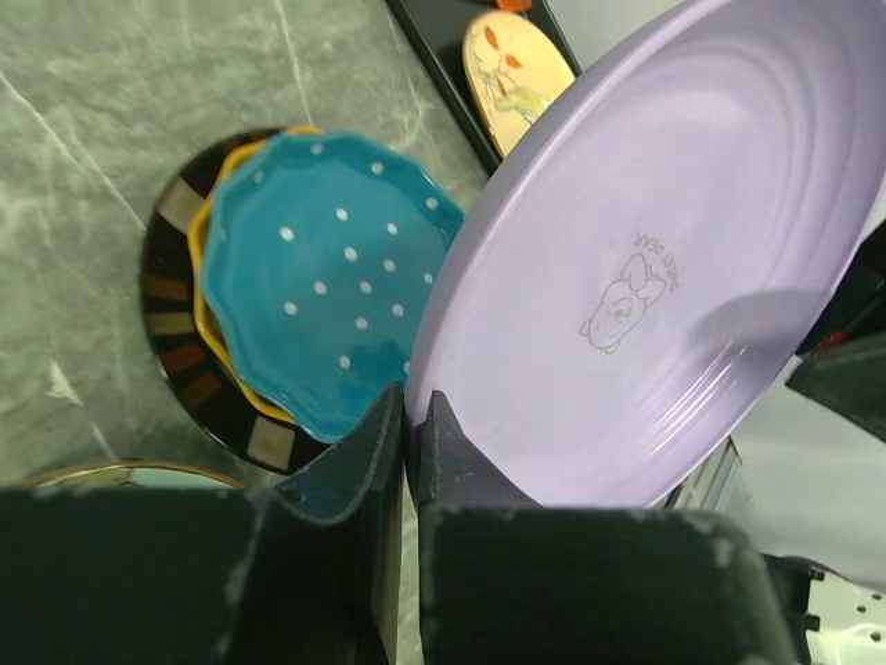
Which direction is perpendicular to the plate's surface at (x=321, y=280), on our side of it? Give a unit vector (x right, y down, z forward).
[0.61, -0.23, -0.76]
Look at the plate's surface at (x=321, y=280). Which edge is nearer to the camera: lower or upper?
the lower edge
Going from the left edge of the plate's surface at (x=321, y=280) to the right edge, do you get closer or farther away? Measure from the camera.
farther away
